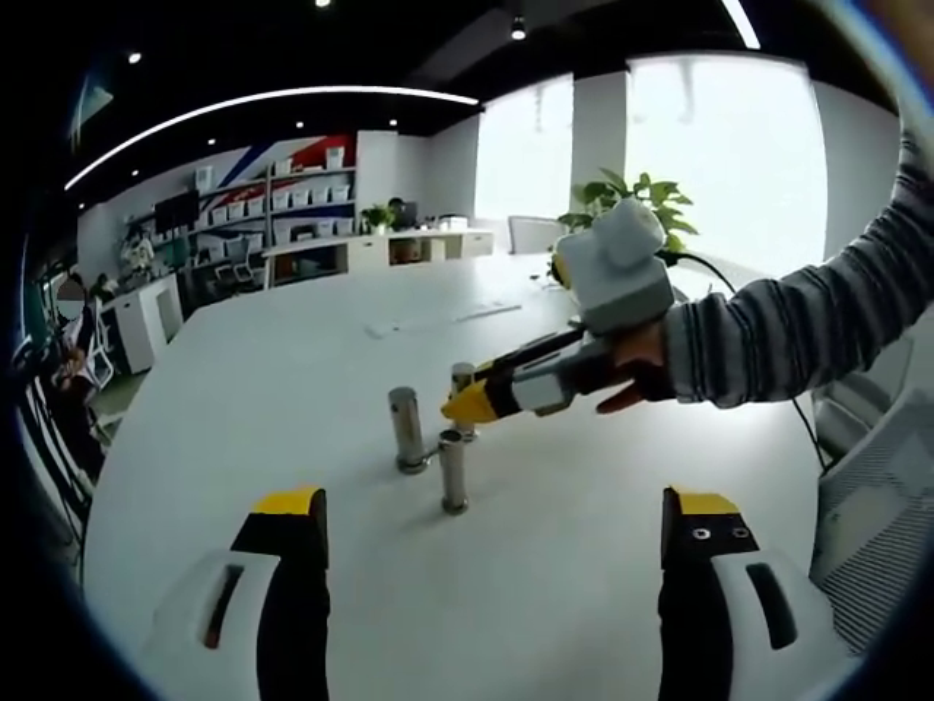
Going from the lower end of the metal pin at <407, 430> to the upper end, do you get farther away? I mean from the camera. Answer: no
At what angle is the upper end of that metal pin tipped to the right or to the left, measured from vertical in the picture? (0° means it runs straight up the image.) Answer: 8 degrees left
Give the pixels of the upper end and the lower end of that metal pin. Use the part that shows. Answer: <401, 387> and <413, 474>
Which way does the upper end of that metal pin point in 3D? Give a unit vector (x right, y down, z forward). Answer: [0.01, -0.91, -0.41]
